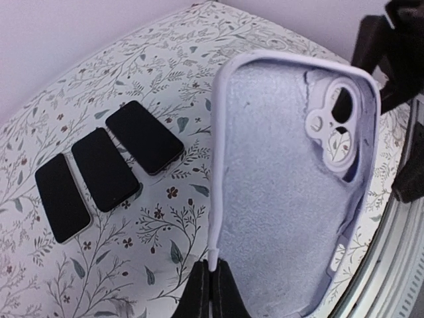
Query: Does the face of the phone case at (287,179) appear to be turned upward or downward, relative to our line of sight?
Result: Down.
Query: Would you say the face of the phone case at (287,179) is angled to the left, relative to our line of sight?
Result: No.
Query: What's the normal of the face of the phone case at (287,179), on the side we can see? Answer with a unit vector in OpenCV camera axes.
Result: x=0.14, y=0.27, z=-0.95
